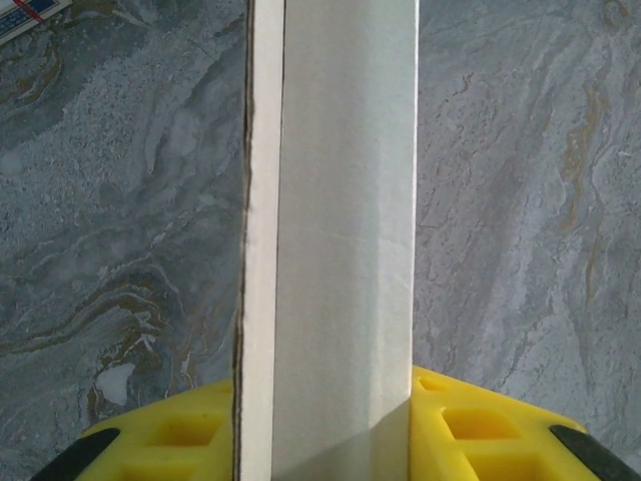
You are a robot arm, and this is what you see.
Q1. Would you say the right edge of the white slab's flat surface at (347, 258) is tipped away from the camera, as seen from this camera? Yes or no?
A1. yes

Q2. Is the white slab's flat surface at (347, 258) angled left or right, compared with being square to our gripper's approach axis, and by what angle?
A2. 10° right

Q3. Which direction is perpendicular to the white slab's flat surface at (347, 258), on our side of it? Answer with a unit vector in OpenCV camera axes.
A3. (0.14, -0.02, -0.99)

